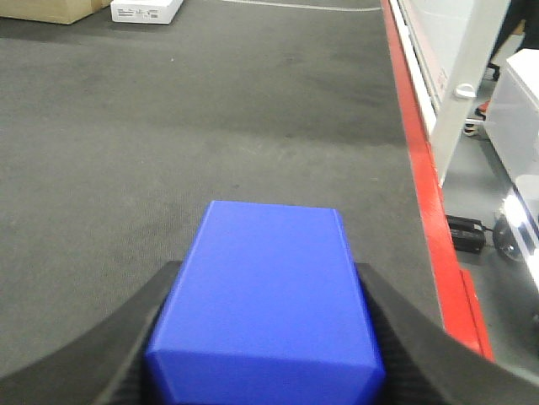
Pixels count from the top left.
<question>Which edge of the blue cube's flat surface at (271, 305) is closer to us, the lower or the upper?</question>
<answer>Lower.</answer>
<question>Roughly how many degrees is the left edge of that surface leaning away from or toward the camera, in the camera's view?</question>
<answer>Toward by 5°.</answer>
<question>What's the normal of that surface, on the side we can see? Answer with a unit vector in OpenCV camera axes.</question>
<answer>x=0.06, y=-0.87, z=-0.49</answer>
